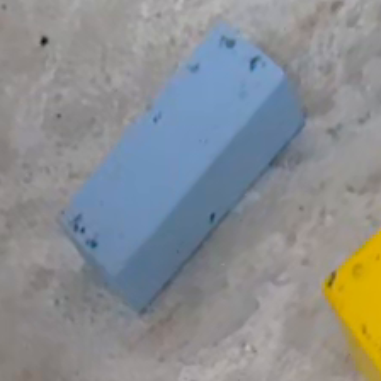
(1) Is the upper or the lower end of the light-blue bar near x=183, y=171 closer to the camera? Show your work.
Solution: Ends: lower x=96, y=276; upper x=276, y=58
Axis, upper to lower (right, down, forward): (-0.71, 0.68, -0.18)
Result: lower
